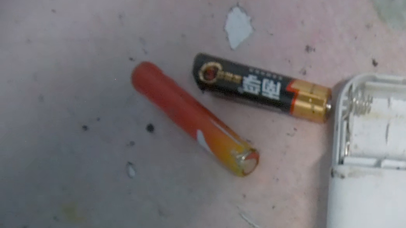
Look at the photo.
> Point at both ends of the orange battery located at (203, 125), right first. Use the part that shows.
(253, 169) and (136, 66)
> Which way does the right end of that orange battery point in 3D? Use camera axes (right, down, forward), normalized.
[0.61, 0.52, -0.60]
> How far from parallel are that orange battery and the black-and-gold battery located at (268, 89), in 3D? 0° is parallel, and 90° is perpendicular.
25 degrees
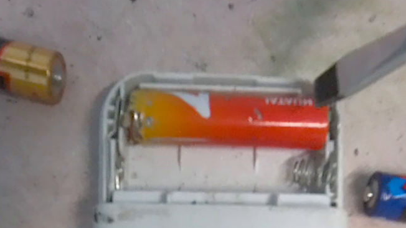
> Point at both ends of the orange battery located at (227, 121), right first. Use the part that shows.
(329, 127) and (126, 116)
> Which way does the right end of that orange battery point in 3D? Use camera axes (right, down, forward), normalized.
[1.00, 0.04, -0.01]
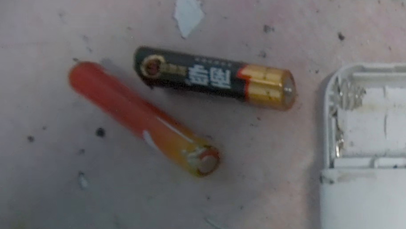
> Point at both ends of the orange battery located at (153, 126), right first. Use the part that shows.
(214, 169) and (71, 69)
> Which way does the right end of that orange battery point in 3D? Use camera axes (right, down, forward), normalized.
[0.64, 0.45, -0.63]
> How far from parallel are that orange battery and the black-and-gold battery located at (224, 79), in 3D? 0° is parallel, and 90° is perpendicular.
23 degrees
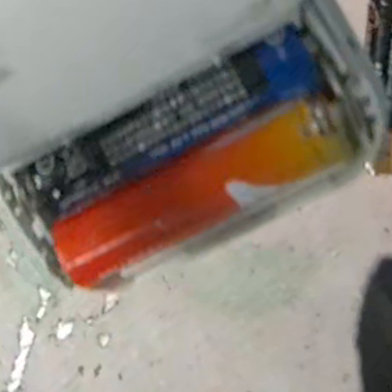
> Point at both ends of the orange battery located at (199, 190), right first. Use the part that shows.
(338, 118) and (60, 263)
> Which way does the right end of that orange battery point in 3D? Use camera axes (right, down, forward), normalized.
[0.90, -0.43, -0.09]
